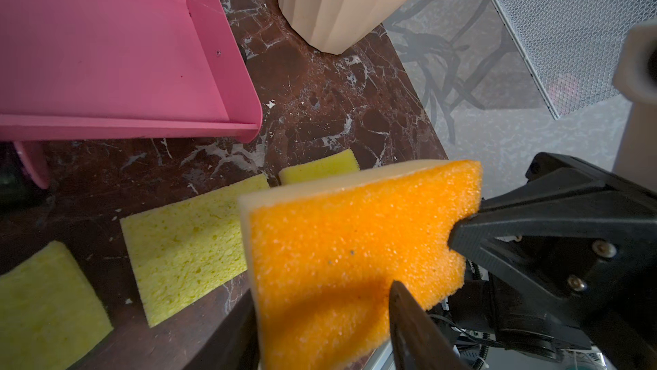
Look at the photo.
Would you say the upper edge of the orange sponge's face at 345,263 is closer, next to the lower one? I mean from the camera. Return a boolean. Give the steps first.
Normal (right, down, forward): (0.53, 0.15, -0.84)
Result: True

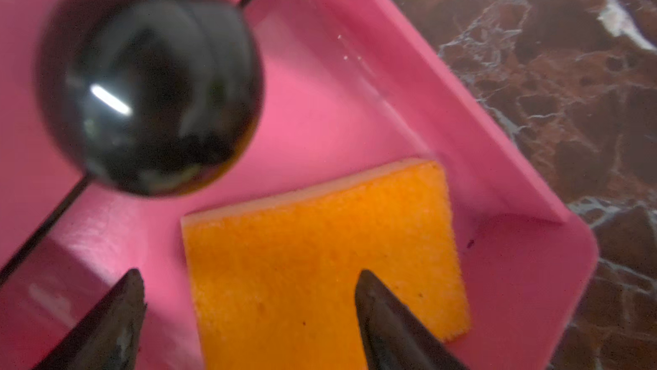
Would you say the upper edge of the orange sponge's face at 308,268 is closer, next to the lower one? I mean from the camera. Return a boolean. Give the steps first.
Normal (right, down, forward): (0.46, 0.10, -0.88)
Result: True

